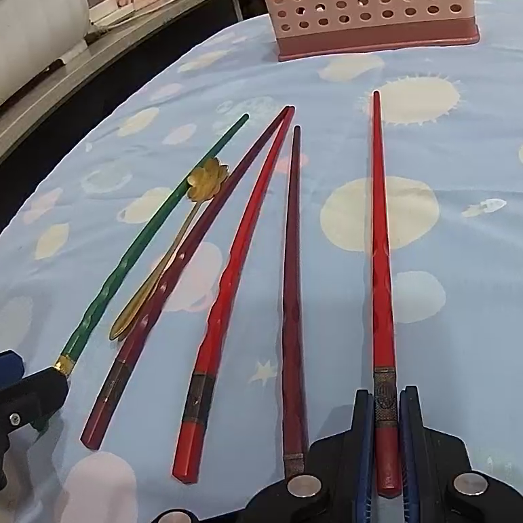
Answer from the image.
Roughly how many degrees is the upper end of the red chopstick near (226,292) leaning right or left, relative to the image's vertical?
16° right.
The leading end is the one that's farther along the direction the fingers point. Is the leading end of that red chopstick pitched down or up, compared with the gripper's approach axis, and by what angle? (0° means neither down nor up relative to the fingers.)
38° up.
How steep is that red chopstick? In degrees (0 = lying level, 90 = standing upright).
0°.
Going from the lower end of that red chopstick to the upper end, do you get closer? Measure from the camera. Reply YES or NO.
NO
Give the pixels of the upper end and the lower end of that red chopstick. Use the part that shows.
(291,107) and (183,483)
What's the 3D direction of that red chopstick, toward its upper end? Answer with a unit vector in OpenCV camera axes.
[0.19, -0.74, 0.64]
